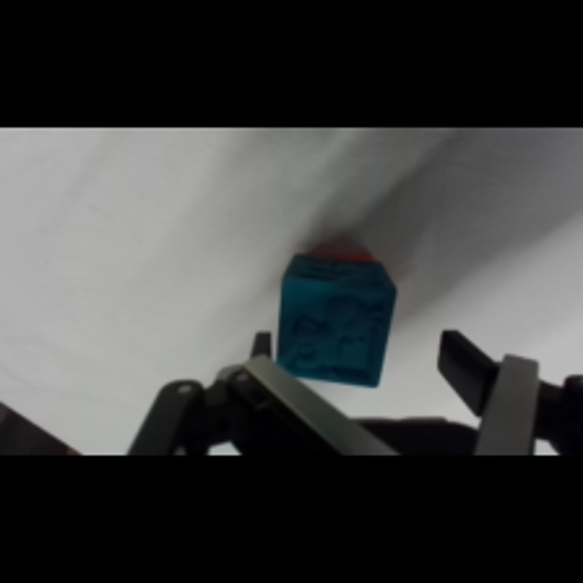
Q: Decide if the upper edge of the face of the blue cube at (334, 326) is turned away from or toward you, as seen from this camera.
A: Toward me
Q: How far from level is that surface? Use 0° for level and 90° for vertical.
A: 5°
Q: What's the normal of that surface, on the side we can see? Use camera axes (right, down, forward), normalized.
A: (-0.10, 0.27, -0.96)
